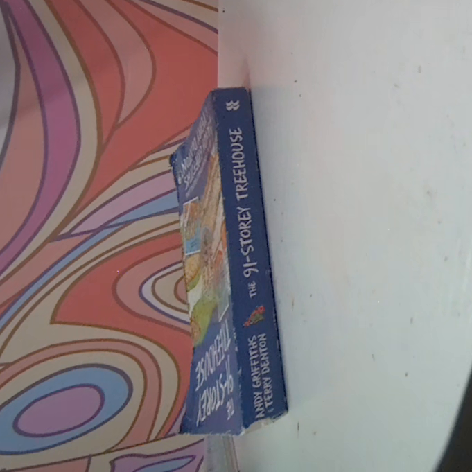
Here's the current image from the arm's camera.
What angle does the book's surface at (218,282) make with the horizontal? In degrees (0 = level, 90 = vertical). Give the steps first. Normal (right, down, forward): (-0.96, 0.13, -0.24)
Up: (-0.96, 0.18, -0.20)
Result: 4°
